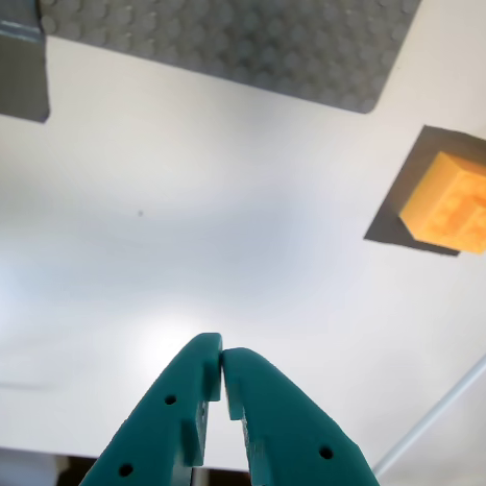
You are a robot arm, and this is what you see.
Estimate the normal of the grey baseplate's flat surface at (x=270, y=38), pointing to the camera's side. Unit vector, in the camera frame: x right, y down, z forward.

x=0.02, y=0.62, z=-0.78

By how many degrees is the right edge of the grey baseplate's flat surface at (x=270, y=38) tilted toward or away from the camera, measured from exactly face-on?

5 deg away from the camera

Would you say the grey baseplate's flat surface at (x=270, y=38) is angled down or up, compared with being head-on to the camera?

Down

